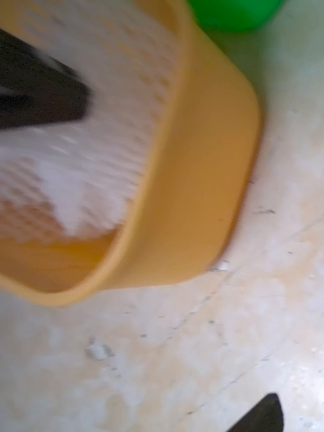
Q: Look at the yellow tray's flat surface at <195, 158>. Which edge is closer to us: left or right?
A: Left
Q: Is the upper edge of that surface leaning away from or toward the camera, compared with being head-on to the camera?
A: Toward
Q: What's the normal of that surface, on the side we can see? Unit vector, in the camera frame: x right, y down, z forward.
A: [0.67, 0.22, -0.71]
